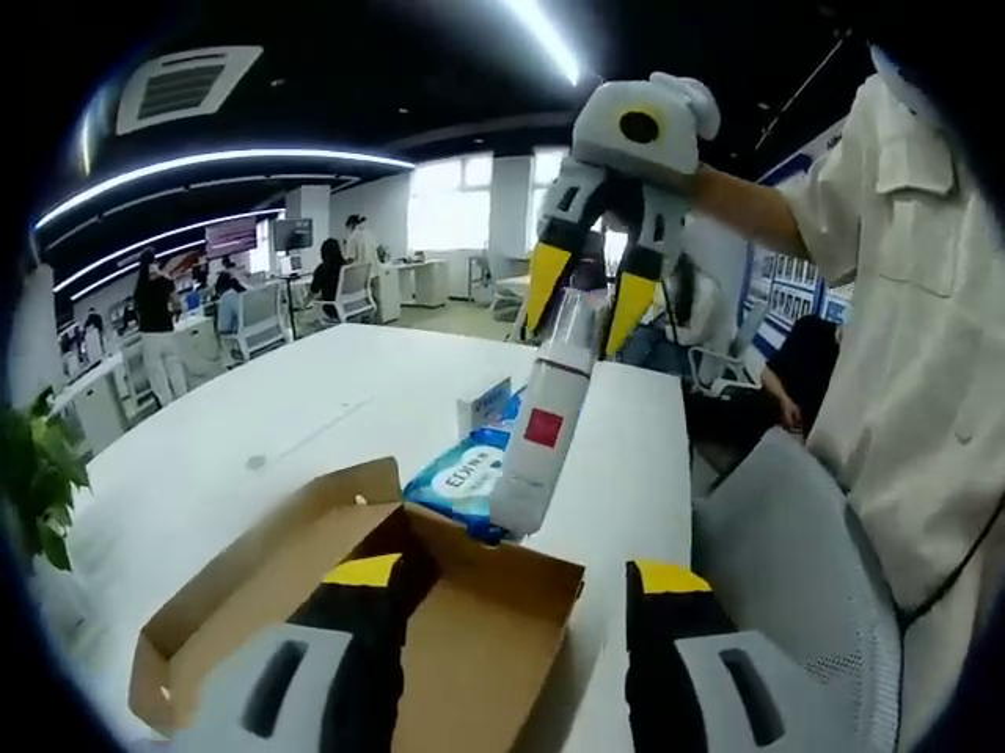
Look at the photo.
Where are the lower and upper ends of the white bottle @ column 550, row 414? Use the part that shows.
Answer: column 510, row 534 and column 587, row 293
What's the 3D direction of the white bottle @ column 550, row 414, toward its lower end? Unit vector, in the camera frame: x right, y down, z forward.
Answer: [-0.30, 0.95, -0.06]
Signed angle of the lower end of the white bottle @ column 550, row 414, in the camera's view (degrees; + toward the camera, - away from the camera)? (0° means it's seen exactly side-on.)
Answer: 0
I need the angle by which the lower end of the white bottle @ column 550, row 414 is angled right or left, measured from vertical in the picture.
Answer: left by 18°
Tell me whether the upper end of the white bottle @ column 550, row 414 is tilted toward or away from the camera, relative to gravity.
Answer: away
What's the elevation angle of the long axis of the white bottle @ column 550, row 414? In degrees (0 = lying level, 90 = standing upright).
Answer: 59°
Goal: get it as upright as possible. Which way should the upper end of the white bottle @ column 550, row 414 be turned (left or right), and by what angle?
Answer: turn it left by 13°
